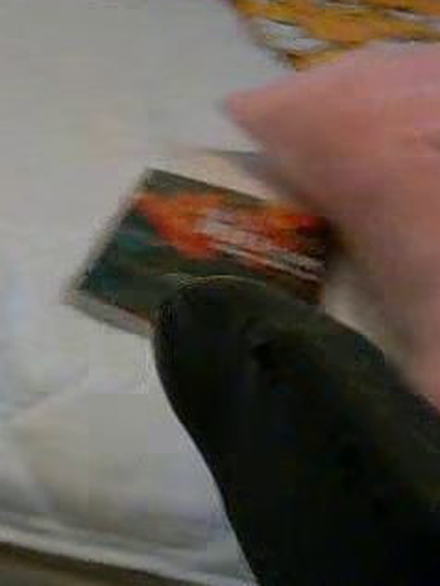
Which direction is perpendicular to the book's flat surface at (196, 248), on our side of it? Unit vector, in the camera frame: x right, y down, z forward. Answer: [0.30, -0.79, -0.53]
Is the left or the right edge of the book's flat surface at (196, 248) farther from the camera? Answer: right
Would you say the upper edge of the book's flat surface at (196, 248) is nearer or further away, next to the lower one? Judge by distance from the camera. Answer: further away
